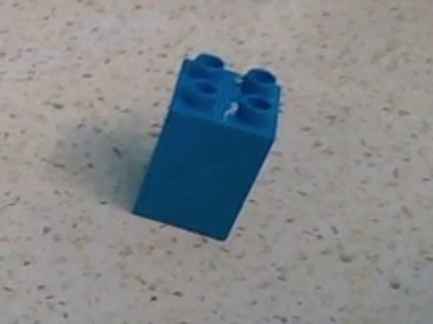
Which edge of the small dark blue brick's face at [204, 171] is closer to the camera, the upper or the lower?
Upper.
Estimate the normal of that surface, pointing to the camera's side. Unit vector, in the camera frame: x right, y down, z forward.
x=-0.08, y=0.52, z=-0.85
